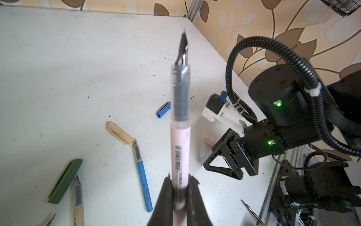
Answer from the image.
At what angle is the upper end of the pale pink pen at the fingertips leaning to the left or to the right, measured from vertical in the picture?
1° to the right

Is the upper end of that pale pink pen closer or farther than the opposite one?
closer

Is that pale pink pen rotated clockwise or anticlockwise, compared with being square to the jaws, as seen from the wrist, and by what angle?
1° clockwise

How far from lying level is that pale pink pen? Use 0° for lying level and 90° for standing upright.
43°

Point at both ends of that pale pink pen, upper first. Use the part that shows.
(181, 32) and (179, 225)

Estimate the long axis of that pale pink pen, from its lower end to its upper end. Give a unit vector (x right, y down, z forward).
x=0.01, y=-0.96, z=-0.28

